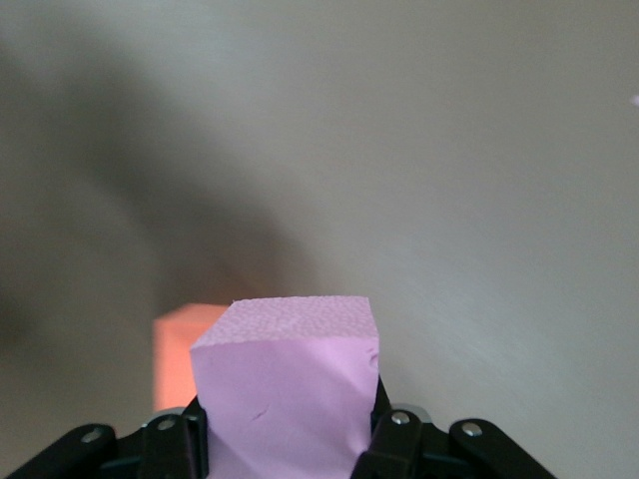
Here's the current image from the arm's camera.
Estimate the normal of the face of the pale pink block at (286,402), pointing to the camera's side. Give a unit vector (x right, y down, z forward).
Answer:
x=-0.01, y=0.14, z=-0.99
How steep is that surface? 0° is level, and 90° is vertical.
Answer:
8 degrees
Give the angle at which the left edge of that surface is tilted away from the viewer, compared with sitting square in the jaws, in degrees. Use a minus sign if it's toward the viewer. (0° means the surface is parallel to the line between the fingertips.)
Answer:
1
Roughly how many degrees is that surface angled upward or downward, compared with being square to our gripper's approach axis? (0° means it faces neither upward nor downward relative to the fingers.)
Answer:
2 degrees downward
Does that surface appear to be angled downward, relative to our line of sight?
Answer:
yes
